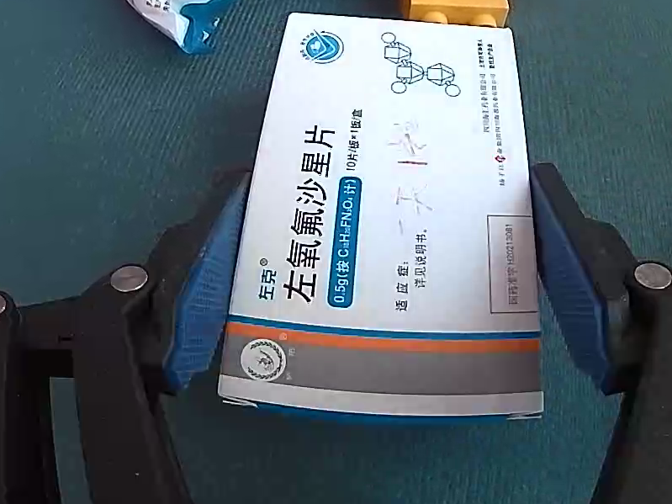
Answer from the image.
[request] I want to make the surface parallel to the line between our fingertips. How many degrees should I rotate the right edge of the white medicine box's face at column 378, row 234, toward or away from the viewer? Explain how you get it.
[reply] Normal (right, down, forward): x=-0.02, y=-0.32, z=-0.95
Line between the fingertips: x=1.00, y=0.02, z=-0.10
Result: Turn it toward the viewer by 3°.
